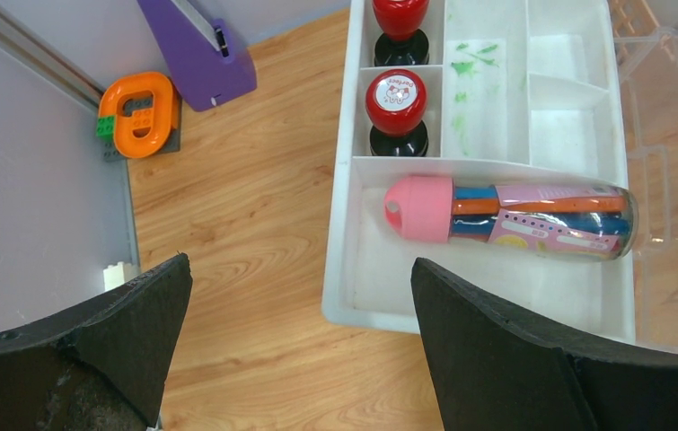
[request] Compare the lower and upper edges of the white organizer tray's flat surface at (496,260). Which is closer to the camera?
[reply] lower
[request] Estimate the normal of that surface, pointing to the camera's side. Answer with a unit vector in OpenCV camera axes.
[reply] [-0.14, -0.25, -0.96]
